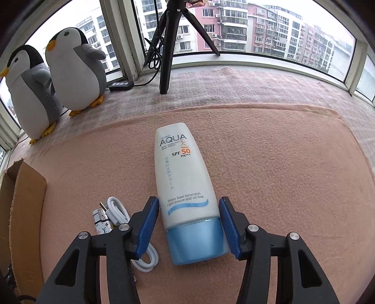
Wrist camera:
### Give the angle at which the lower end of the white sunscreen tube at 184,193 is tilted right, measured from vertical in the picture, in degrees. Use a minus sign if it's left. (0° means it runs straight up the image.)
12

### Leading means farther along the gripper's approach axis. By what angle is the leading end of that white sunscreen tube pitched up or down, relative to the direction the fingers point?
41 degrees up

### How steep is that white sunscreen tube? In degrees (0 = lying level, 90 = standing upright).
2 degrees

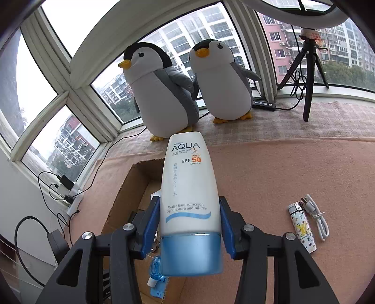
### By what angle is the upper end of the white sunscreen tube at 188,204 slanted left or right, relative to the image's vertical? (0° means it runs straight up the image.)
3 degrees left

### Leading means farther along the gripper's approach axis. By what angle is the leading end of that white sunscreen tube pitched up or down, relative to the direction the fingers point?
39 degrees up

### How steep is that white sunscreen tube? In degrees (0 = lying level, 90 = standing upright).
6 degrees

